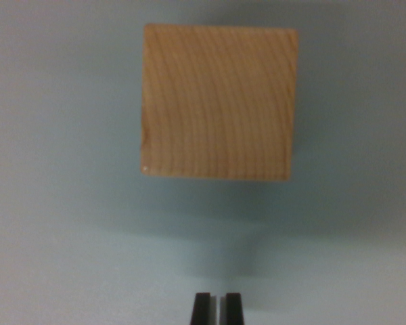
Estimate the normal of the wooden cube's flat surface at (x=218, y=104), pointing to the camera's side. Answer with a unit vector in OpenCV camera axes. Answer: [-0.06, 0.06, -1.00]
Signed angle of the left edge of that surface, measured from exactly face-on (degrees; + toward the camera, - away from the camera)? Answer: -1
